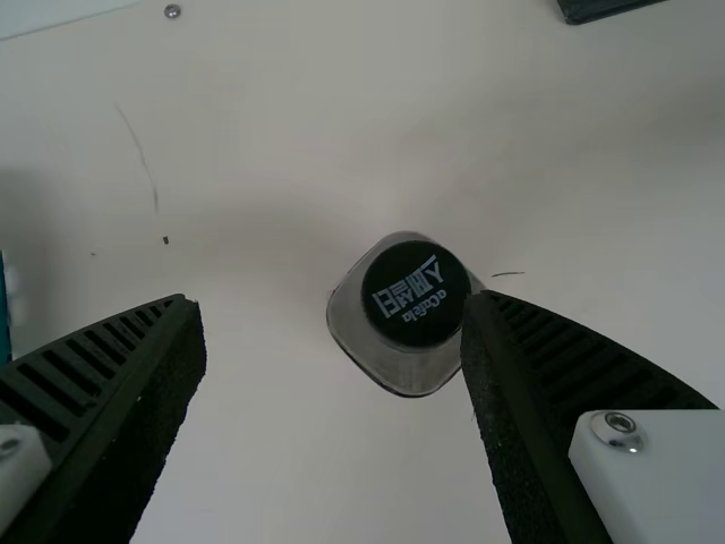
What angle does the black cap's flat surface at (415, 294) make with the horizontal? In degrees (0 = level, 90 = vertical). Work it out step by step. Normal (right, down, forward): x=0.02, y=-0.13, z=-0.99
Up: x=-0.05, y=-0.20, z=-0.98
Result: 5°
